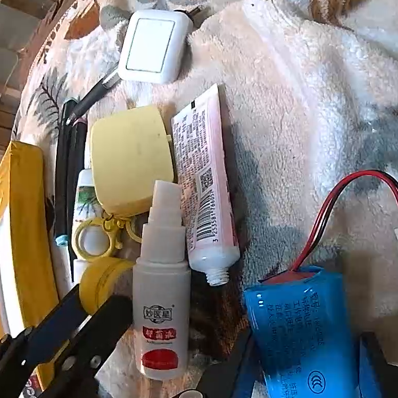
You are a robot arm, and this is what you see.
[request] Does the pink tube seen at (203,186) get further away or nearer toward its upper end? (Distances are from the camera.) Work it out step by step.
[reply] Ends: upper (194,87); lower (218,286)
Axis, lower to upper (right, down, forward): (-0.12, -0.87, 0.49)
Result: further away
